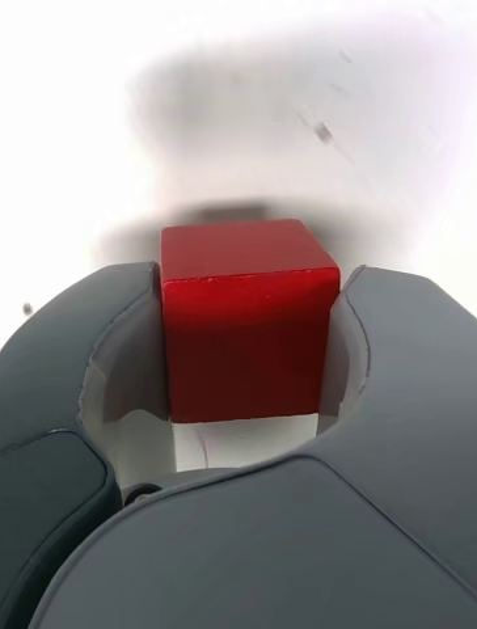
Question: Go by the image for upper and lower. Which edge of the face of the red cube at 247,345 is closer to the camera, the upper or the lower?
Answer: the upper edge

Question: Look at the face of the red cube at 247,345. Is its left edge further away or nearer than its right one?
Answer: nearer

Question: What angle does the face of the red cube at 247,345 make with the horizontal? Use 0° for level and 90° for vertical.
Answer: 3 degrees

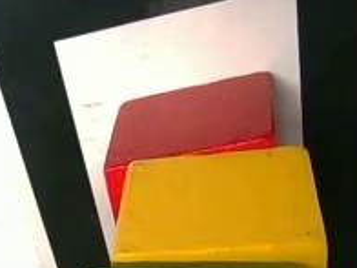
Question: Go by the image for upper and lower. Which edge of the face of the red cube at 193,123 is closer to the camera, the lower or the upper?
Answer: the lower edge

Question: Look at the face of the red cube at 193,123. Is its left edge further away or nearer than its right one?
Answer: further away

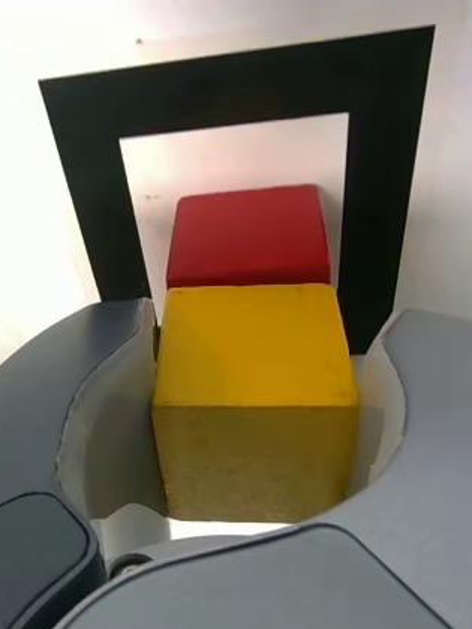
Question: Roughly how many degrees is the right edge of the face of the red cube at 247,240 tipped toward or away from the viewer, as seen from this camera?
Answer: 6 degrees toward the viewer

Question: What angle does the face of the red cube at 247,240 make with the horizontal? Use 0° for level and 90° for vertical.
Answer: 90 degrees

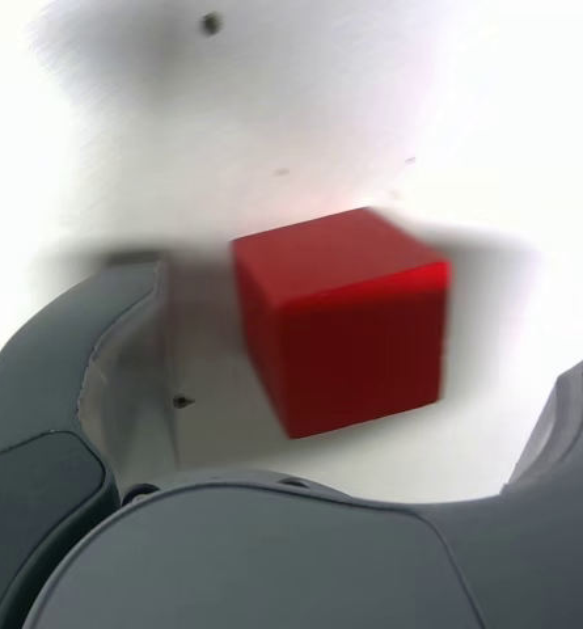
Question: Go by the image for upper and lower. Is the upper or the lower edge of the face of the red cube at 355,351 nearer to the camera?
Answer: the upper edge

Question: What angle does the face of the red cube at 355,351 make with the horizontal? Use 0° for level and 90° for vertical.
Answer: 2 degrees

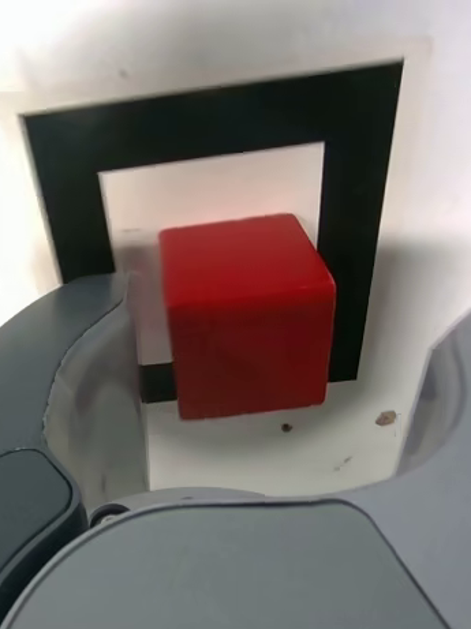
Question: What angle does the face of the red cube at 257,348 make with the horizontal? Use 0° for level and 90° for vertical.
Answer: 3 degrees

